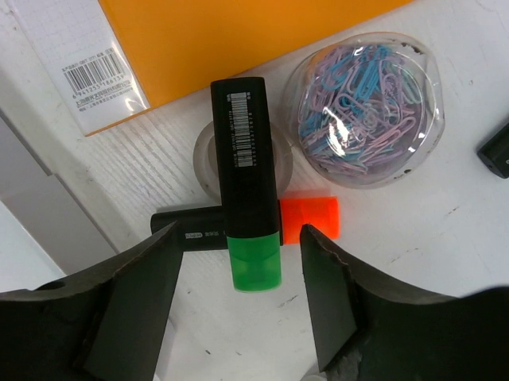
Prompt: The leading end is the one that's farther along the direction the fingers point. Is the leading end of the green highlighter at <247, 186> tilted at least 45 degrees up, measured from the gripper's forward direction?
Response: yes

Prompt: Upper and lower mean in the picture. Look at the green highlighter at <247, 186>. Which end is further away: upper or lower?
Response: lower

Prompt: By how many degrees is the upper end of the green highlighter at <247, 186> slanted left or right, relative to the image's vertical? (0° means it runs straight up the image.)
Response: left by 6 degrees

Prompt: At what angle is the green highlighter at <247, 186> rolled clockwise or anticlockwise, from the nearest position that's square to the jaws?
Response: anticlockwise by 7 degrees

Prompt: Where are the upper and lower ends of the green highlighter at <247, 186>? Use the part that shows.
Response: <236, 78> and <258, 291>

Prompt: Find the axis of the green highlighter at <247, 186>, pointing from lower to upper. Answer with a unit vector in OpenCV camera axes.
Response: x=-0.09, y=-0.96, z=-0.27

